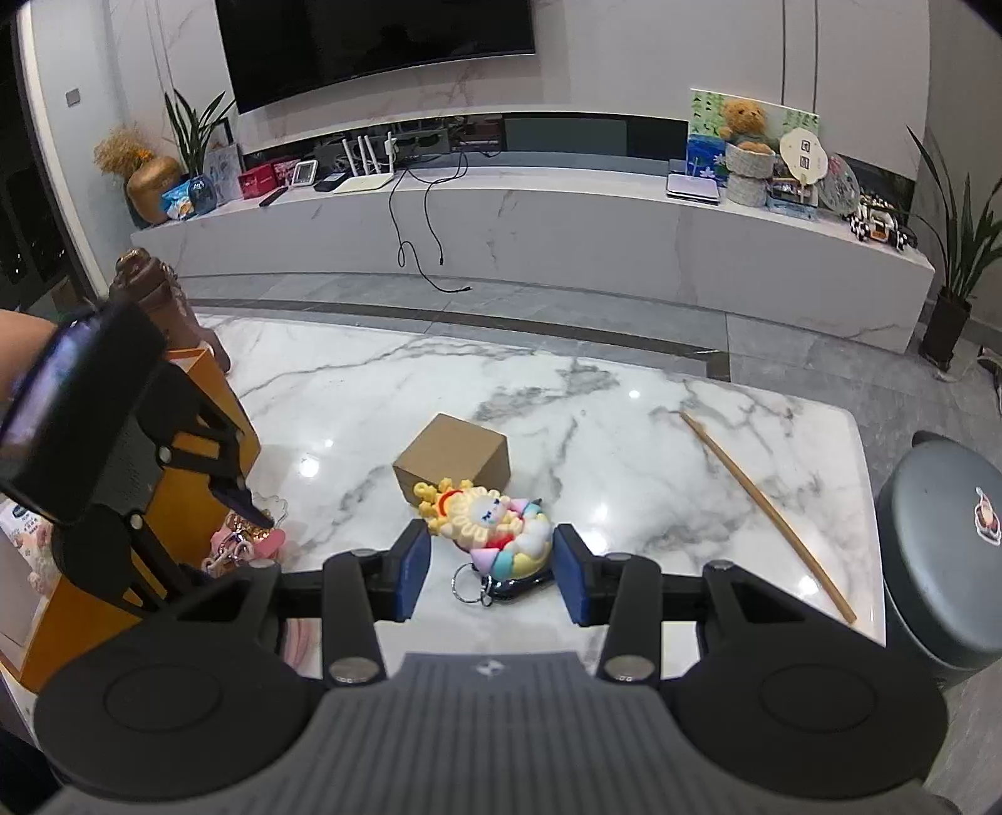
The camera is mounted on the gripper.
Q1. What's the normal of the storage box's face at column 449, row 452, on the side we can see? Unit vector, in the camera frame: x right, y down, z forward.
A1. (-0.08, -0.73, -0.68)

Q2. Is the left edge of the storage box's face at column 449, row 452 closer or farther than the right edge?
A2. farther

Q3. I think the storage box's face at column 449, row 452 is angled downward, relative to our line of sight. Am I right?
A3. no

